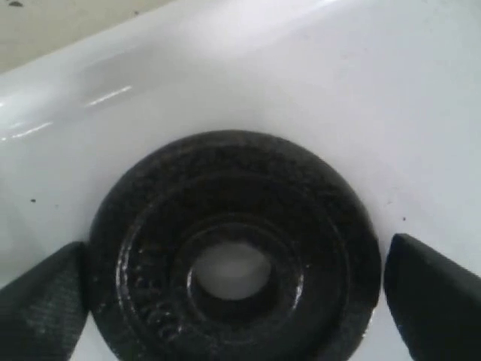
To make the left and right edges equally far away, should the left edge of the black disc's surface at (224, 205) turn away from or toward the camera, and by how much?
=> 0°.
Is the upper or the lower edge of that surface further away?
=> The lower edge.
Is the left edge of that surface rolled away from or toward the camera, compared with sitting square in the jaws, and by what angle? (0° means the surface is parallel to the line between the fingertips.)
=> 1° toward the camera.
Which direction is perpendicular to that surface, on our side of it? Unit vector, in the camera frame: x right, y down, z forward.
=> [0.04, 0.08, -1.00]
